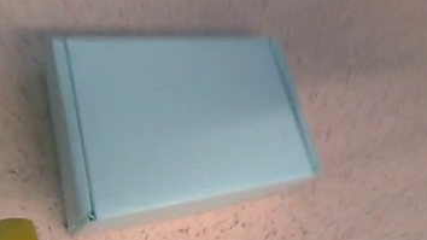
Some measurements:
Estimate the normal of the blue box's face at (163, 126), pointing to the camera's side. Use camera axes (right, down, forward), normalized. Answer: (0.42, -0.37, -0.83)
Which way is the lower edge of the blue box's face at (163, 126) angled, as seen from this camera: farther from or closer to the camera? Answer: Closer to the camera.
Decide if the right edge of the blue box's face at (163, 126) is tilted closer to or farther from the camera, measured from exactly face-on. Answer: Farther from the camera.
